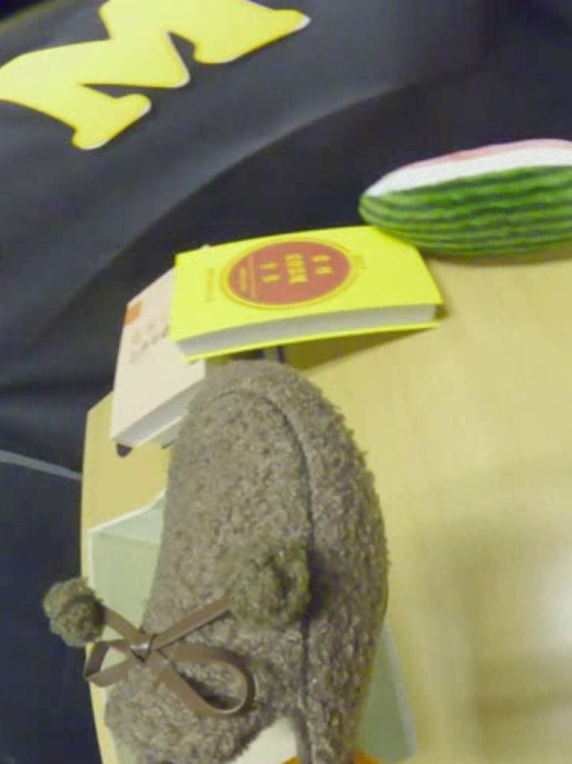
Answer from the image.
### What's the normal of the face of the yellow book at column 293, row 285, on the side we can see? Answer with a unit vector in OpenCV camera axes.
(-0.12, -0.59, -0.80)

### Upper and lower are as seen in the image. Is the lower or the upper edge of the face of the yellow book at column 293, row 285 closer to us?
The lower edge

